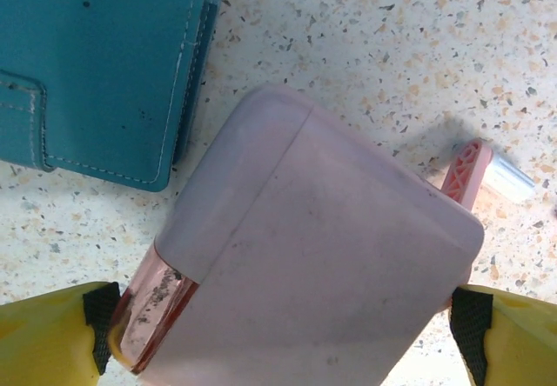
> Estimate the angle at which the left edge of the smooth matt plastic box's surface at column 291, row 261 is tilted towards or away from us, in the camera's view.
5° towards us
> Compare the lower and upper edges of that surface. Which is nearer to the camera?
the upper edge
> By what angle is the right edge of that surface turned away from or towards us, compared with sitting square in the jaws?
4° away from us
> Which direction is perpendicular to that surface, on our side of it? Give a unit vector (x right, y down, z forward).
(0.05, 0.24, -0.97)
